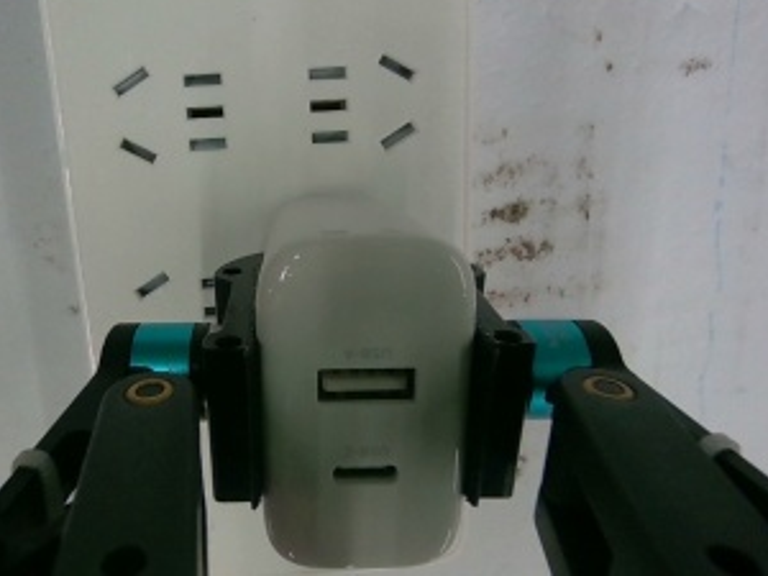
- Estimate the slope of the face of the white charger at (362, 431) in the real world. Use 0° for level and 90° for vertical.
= 2°
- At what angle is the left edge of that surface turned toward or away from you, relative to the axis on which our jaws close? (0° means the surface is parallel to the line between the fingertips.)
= 1° toward
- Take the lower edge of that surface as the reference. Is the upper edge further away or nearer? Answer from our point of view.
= nearer
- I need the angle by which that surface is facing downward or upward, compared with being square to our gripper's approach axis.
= 5° up
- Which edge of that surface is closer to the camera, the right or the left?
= left
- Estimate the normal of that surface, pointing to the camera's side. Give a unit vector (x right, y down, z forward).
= (0.19, 0.25, -0.95)
